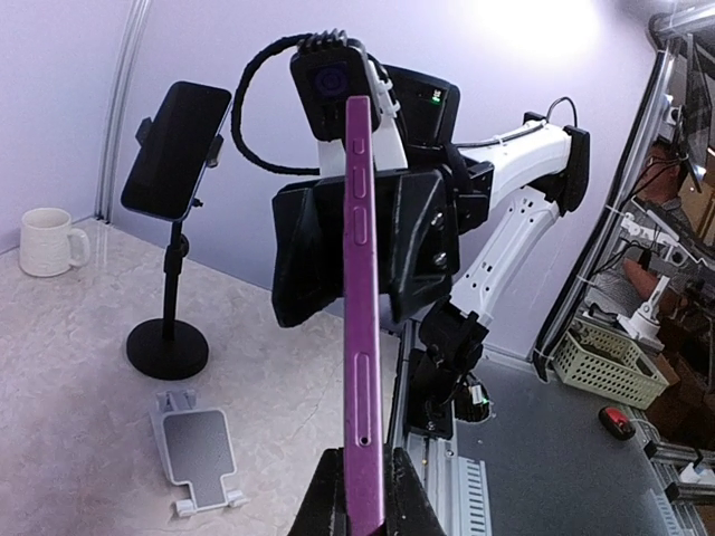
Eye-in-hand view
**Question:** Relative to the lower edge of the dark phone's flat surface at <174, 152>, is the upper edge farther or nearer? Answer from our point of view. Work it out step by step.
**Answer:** Normal (right, down, forward): [0.23, -0.13, -0.96]
Result: Farther

